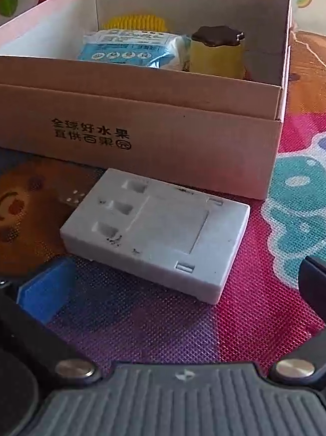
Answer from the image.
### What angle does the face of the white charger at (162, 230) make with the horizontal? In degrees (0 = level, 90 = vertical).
1°.

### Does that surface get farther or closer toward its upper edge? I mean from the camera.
Farther.

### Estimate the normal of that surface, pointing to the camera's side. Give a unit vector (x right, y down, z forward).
(-0.03, -0.65, -0.76)

